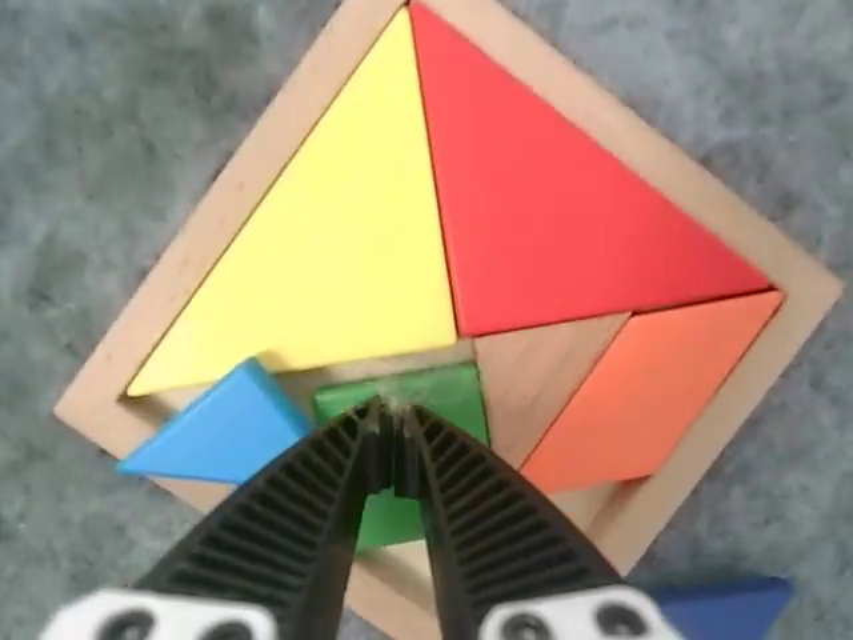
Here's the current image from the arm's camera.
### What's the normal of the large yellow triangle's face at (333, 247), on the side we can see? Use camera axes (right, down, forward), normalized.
(0.01, 0.07, -1.00)

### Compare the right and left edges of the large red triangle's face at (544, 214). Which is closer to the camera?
The left edge.

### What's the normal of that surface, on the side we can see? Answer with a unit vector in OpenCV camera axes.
(0.08, 0.07, -0.99)

